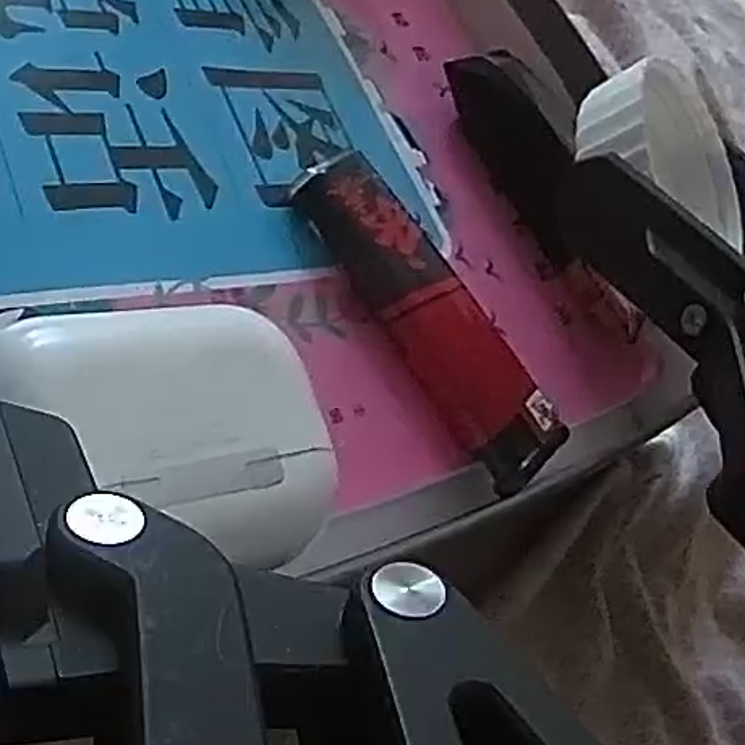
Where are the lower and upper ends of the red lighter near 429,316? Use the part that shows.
531,476 and 317,160
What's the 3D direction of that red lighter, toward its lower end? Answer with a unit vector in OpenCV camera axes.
(0.58, 0.82, 0.01)
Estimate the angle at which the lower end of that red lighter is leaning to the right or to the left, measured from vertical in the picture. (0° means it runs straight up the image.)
34° right.
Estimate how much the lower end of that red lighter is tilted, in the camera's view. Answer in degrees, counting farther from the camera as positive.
0
